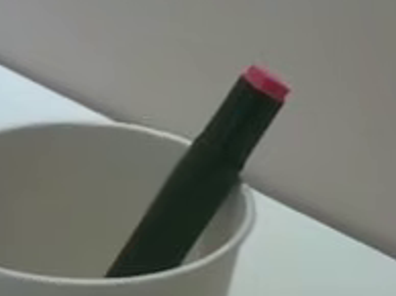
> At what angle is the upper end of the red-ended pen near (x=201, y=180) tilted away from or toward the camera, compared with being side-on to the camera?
Toward by 12 deg.
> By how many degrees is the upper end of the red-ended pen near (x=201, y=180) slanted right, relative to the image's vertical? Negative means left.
34
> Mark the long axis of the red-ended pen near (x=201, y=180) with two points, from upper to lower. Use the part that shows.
(x=272, y=76) and (x=129, y=288)
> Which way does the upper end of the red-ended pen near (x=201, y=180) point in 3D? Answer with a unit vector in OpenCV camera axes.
x=0.54, y=-0.83, z=-0.17
